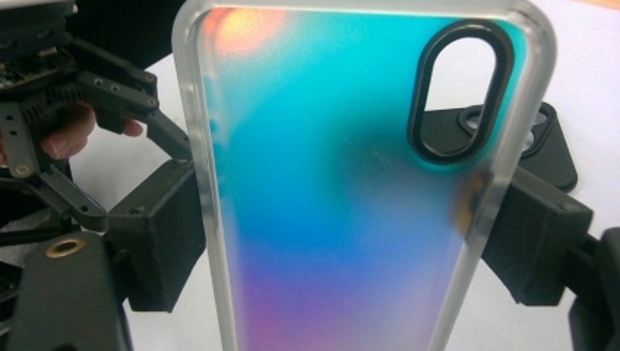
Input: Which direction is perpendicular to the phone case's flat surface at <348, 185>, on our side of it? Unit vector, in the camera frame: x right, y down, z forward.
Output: (-0.06, 0.44, -0.90)
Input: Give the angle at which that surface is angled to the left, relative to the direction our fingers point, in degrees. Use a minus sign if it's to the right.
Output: 4
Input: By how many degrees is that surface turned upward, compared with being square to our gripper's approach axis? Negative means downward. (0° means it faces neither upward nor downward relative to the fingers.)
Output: -8
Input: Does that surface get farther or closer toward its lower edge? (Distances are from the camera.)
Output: Farther.
